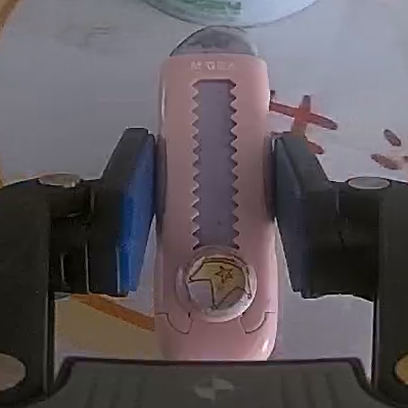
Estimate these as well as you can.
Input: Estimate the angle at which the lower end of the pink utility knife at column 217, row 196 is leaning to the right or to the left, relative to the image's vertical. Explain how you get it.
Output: Ends: lower column 219, row 361; upper column 215, row 29
Result: Right by 1 degree
